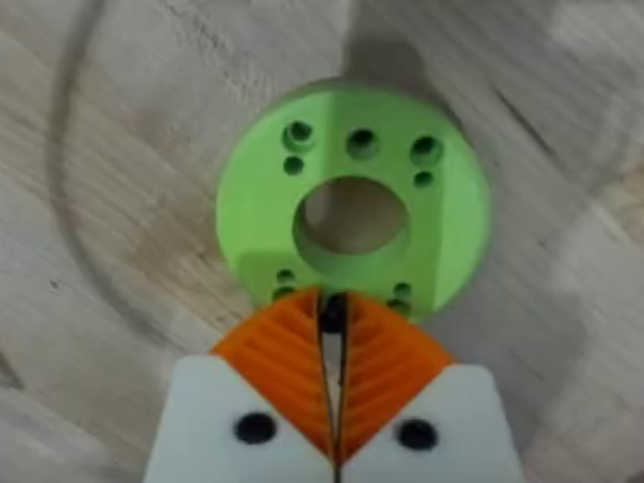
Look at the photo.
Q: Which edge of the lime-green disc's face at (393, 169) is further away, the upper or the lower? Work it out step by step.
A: Normal (right, down, forward): x=-0.06, y=0.44, z=-0.90
Result: The lower edge.
